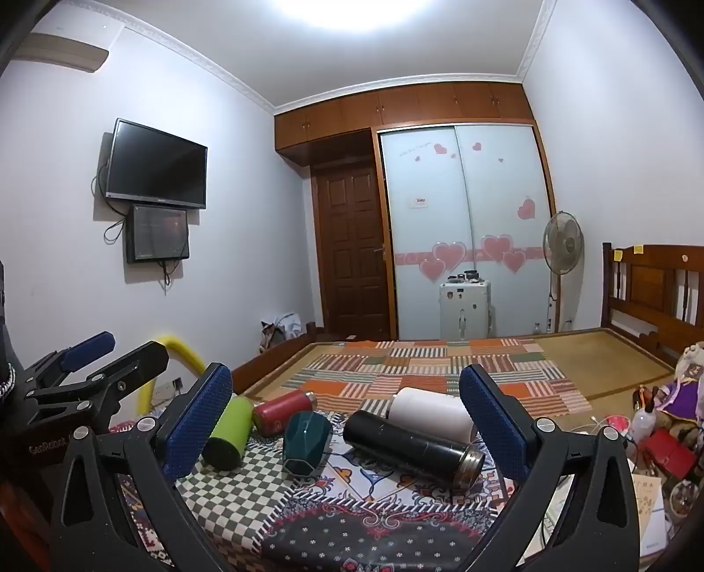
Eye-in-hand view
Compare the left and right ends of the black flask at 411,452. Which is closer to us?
The right end
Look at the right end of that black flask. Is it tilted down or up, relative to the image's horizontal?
Down
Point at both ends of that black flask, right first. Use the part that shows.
479,475 and 344,422
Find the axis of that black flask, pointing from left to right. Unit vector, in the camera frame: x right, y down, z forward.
x=0.71, y=0.01, z=-0.70
